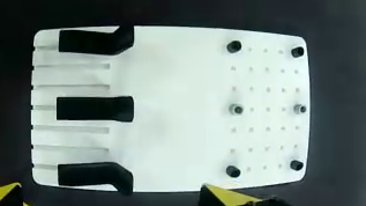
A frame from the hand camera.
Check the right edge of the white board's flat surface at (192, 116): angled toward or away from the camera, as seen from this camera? Away from the camera
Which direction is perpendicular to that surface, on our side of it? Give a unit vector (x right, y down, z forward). [0.18, -0.02, -0.98]
